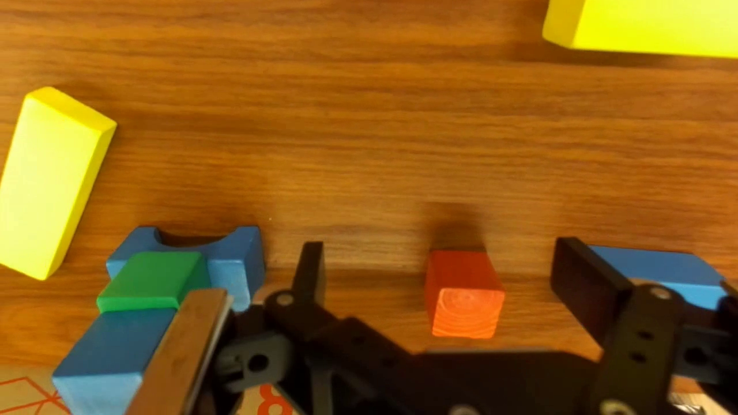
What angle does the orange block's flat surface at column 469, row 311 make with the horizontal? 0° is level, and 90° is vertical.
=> 2 deg
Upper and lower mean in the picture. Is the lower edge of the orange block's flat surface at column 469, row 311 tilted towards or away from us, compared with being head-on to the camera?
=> Away from us
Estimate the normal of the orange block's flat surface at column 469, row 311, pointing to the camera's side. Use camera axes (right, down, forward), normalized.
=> (-0.04, 0.47, -0.88)
